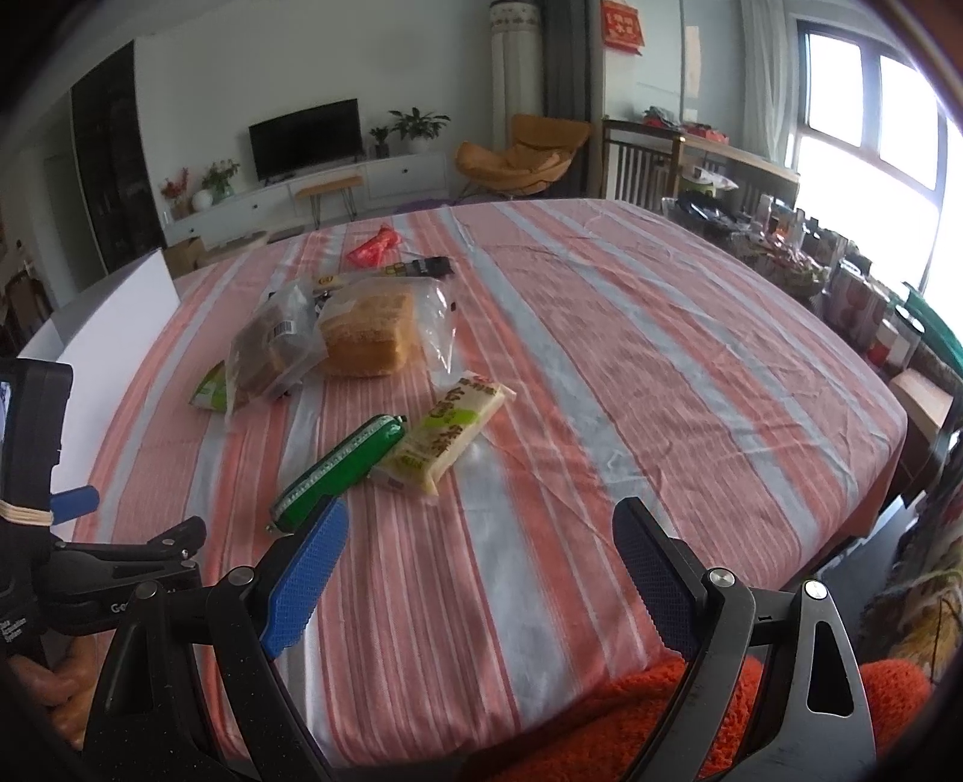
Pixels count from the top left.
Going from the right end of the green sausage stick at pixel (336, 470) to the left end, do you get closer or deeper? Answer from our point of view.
closer
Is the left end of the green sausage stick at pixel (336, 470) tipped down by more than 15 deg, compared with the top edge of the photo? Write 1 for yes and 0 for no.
1
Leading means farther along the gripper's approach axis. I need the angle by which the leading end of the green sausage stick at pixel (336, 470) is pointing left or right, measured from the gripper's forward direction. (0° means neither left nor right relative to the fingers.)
42 deg right
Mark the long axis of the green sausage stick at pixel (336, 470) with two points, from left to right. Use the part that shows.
(271, 525) and (404, 415)
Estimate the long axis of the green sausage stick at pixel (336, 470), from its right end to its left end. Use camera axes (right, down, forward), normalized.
x=-0.61, y=0.54, z=-0.58
